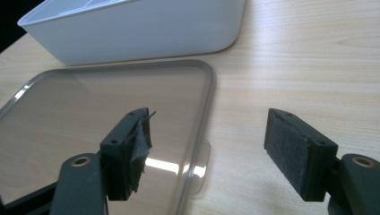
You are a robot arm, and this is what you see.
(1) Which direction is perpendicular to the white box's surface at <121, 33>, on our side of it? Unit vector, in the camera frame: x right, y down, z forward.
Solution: [-0.22, 0.85, -0.48]
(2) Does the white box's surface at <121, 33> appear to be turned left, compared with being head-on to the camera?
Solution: yep
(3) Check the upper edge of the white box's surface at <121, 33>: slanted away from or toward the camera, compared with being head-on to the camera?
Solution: toward the camera
